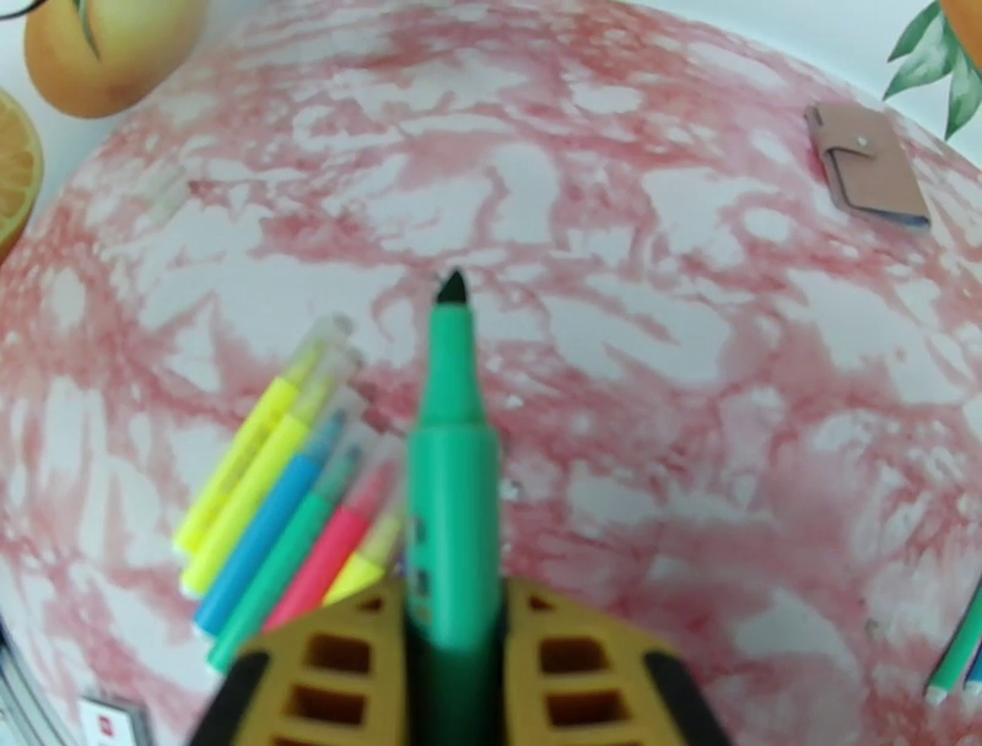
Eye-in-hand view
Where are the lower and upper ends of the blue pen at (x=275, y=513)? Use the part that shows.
(x=202, y=630) and (x=354, y=394)
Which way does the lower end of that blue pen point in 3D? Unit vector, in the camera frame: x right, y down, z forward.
(-0.48, 0.80, -0.35)
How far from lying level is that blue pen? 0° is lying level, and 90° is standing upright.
2 deg
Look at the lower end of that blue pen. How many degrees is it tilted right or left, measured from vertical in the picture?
33 deg left
